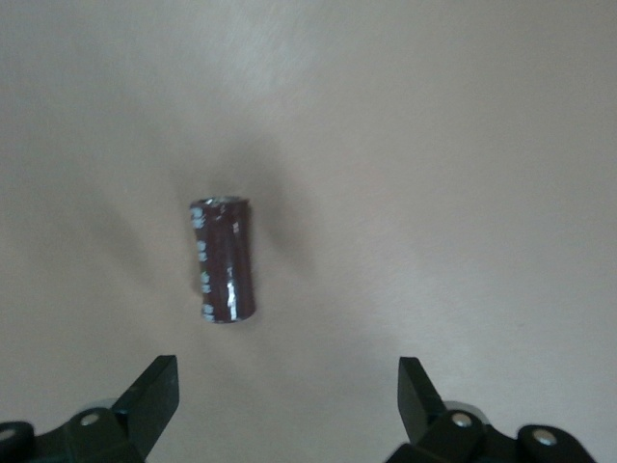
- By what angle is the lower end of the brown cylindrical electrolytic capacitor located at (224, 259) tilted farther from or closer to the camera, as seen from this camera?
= Farther from the camera by 12 degrees.
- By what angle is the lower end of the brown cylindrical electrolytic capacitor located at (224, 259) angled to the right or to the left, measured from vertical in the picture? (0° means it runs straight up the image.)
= To the right by 4 degrees.
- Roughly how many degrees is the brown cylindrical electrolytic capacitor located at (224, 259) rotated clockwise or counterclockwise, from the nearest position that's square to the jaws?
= 0 degrees.
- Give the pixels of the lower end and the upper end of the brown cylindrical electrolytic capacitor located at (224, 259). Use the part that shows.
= (228, 322) and (220, 196)
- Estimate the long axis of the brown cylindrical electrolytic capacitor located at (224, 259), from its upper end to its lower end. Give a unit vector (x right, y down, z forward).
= x=0.03, y=0.99, z=0.14
